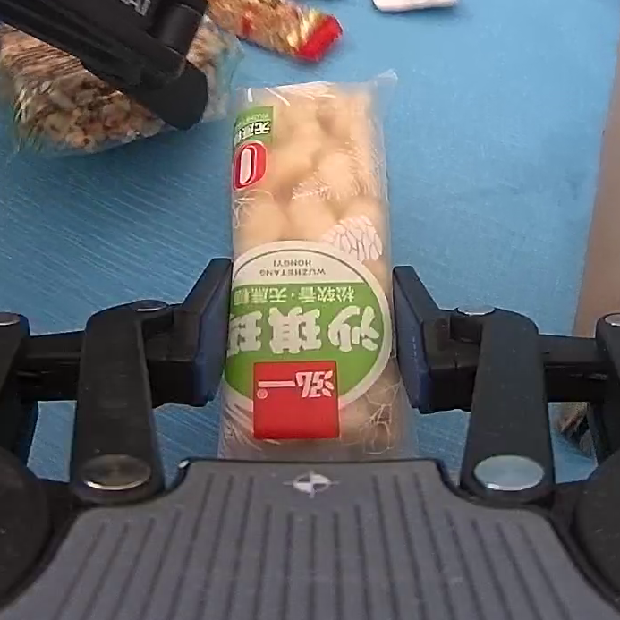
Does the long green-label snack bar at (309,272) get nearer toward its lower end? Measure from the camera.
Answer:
yep
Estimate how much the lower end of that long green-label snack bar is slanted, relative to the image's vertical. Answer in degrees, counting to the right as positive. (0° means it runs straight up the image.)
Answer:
1
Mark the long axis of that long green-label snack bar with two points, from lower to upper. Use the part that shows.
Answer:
(313,461) and (304,82)
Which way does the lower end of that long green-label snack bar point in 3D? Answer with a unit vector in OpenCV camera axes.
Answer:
x=0.02, y=0.89, z=-0.45
